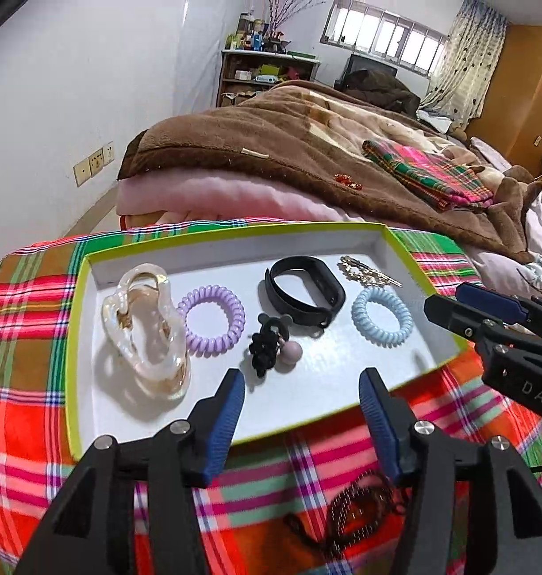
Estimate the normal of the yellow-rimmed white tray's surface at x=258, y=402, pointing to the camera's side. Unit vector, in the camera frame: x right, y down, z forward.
[0.13, -0.64, -0.76]
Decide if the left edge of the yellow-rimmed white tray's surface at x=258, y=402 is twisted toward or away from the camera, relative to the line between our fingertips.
Toward.
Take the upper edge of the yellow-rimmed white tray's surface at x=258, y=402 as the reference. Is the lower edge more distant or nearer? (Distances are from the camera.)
Nearer.
